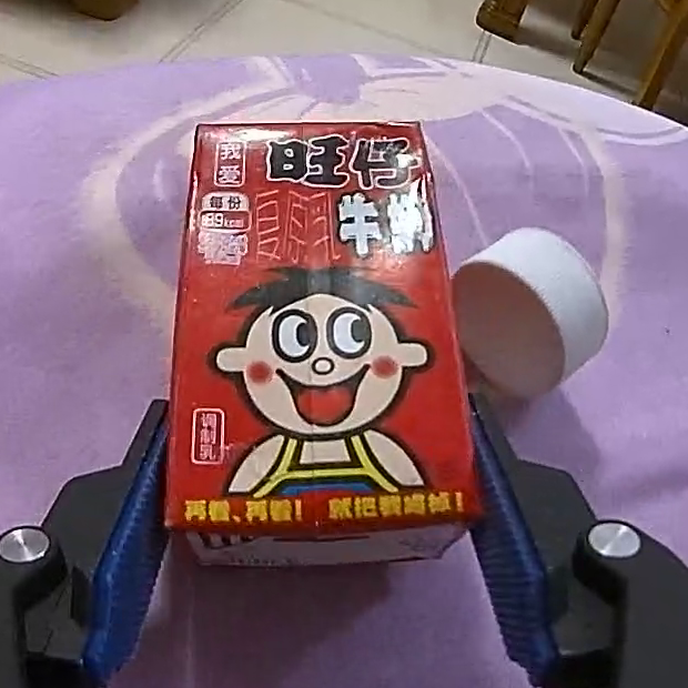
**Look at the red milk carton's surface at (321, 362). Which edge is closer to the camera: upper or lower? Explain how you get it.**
Normal (right, down, forward): (0.05, -0.47, -0.88)
Result: Lower

